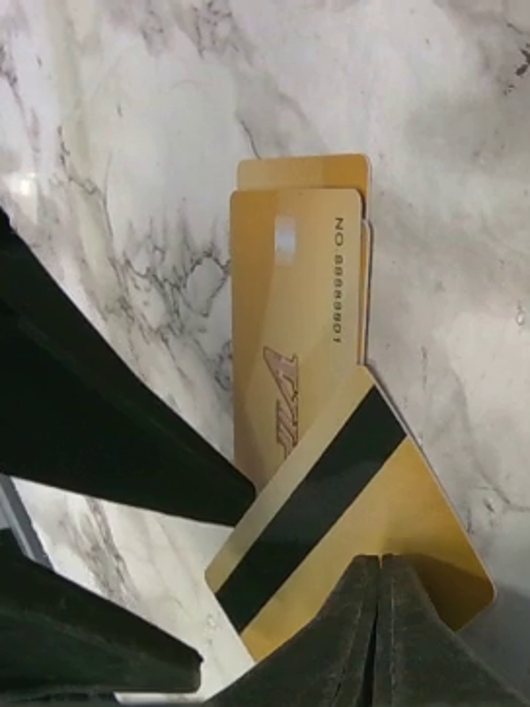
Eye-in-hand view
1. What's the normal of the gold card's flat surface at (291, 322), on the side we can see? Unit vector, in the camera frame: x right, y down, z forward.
x=-0.88, y=0.06, z=-0.47
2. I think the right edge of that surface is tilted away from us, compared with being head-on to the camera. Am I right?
nope
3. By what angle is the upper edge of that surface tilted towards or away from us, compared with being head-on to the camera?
towards by 4 deg
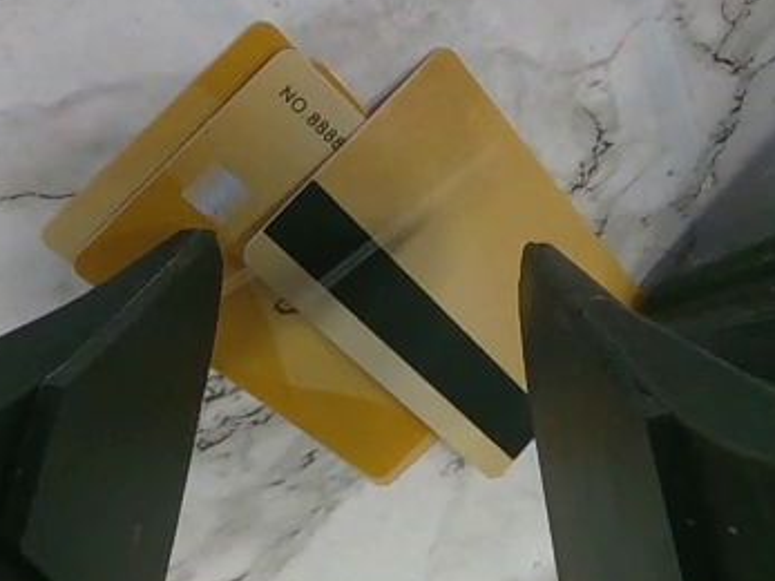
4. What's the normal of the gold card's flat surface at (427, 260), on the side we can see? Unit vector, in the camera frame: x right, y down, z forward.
x=0.35, y=0.46, z=-0.81
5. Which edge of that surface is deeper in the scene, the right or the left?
right
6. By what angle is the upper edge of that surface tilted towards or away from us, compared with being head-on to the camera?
towards by 28 deg
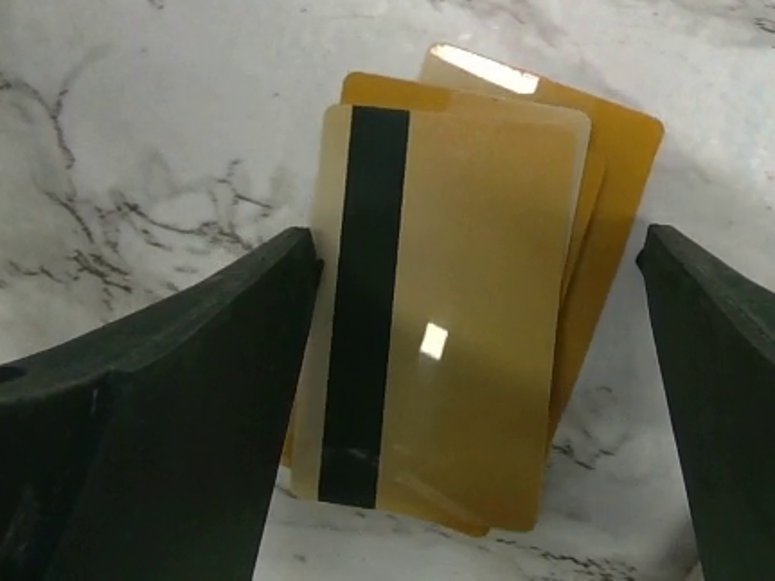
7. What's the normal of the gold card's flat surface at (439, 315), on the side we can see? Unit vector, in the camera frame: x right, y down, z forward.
x=-0.18, y=0.21, z=-0.96
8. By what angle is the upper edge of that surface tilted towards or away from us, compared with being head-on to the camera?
towards by 14 deg
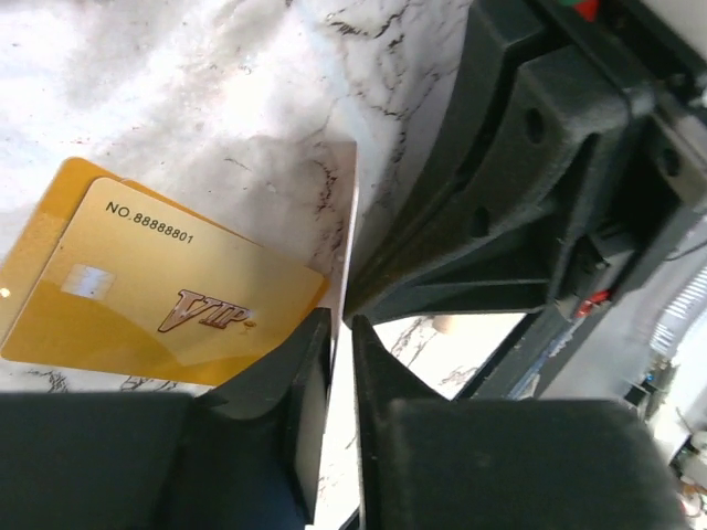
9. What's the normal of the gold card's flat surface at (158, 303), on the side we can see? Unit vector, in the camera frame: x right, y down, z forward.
x=0.60, y=0.42, z=-0.68
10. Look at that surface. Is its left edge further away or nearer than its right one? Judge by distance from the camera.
nearer
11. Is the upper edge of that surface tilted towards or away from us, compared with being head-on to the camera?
towards
